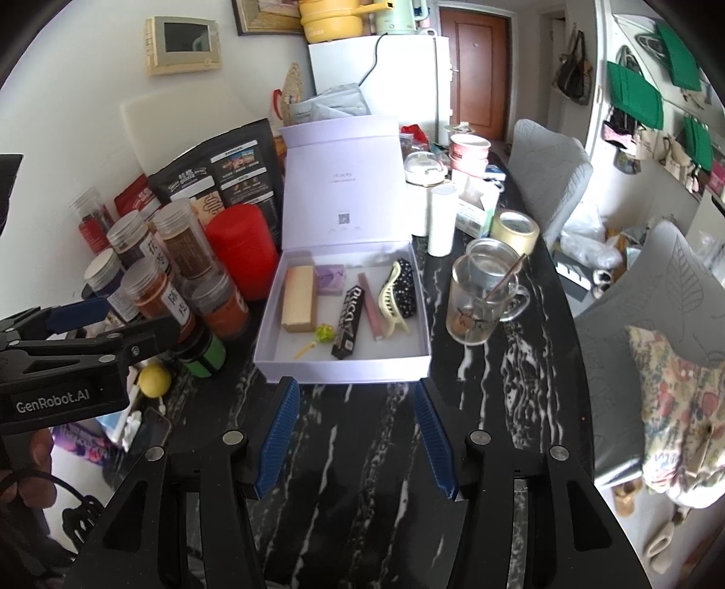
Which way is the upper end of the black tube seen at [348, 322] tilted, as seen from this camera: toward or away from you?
Away.
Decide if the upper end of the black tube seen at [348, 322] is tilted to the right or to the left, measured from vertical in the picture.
Right.
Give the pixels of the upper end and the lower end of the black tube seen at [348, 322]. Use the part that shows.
[358, 285] and [339, 359]
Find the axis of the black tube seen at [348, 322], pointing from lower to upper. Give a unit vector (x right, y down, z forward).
x=0.17, y=-0.75, z=0.63
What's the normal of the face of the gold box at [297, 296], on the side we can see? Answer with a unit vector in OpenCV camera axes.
x=-0.06, y=-0.49, z=-0.87
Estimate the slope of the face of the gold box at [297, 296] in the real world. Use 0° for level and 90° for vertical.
12 degrees.
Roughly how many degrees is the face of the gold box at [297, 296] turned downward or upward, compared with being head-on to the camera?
30 degrees up.
